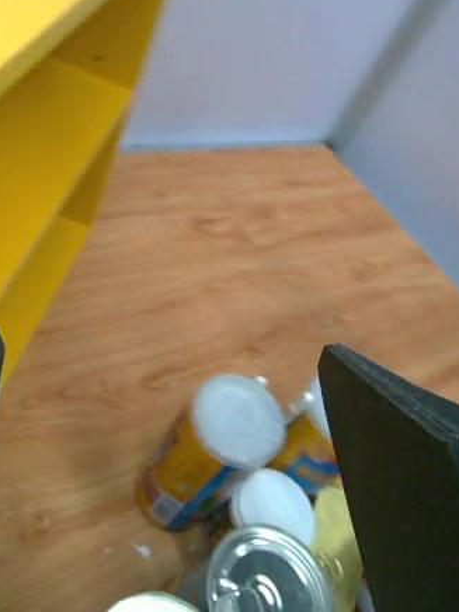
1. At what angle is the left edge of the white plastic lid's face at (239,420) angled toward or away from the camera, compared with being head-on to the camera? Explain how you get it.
Normal (right, down, forward): (0.38, -0.56, -0.73)
Result: 26 deg toward.
